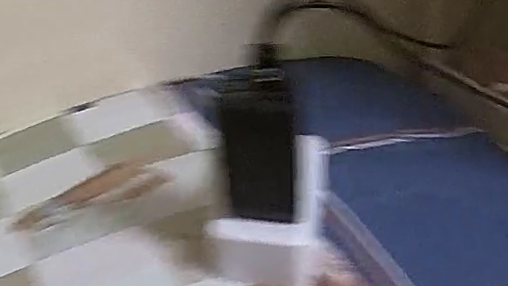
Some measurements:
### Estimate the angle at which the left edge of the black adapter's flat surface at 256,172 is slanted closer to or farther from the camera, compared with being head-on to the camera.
6 deg farther from the camera

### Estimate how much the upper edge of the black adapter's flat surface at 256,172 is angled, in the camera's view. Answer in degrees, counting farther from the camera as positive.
-32

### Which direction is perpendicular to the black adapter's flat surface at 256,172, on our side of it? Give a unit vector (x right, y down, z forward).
(-0.09, 0.48, -0.87)

